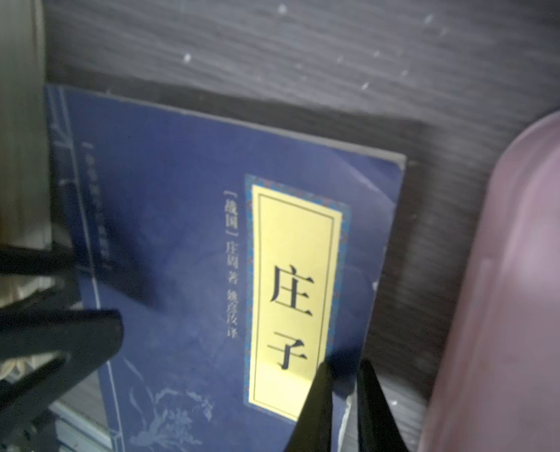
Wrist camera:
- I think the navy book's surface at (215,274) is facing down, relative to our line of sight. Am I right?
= Yes
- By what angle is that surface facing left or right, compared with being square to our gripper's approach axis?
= Left by 12°
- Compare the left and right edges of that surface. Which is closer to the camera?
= Right
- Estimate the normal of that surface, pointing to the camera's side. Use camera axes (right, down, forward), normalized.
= (-0.46, 0.29, -0.84)
